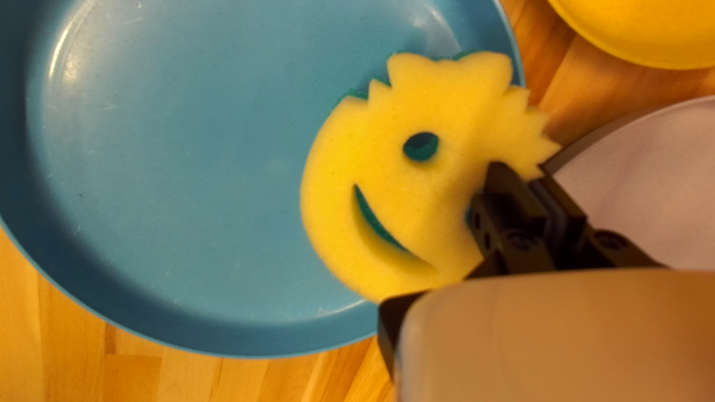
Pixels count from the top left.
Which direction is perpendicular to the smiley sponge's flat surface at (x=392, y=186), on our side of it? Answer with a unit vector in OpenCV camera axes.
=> [0.00, 0.37, -0.93]
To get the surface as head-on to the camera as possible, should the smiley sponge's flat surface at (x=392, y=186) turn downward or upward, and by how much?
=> Turn it 19° up.
